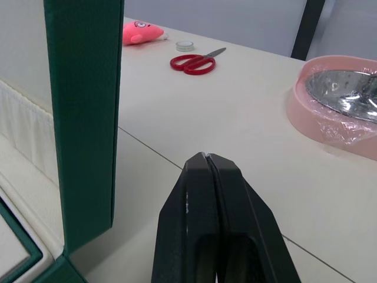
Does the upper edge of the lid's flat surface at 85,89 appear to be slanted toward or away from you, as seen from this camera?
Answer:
Toward.
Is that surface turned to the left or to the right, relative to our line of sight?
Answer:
Right.
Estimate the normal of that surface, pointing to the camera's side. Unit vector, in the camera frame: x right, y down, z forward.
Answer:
[0.68, 0.41, -0.61]
